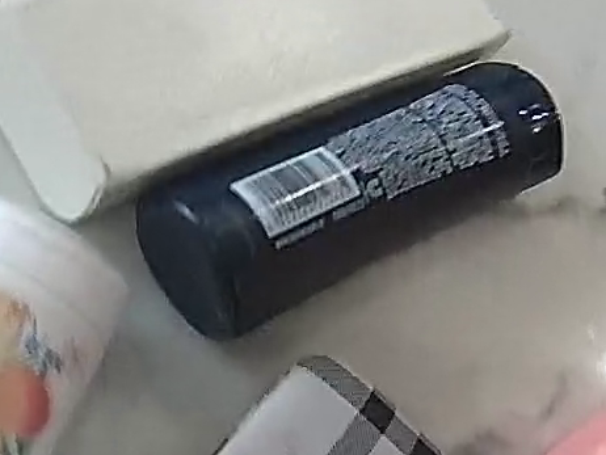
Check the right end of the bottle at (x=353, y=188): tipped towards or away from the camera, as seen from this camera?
away
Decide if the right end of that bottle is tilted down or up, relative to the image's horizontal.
up
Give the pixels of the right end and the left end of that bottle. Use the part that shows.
(x=552, y=100) and (x=156, y=282)
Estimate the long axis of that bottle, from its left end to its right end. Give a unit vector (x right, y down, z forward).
x=0.73, y=-0.36, z=0.58
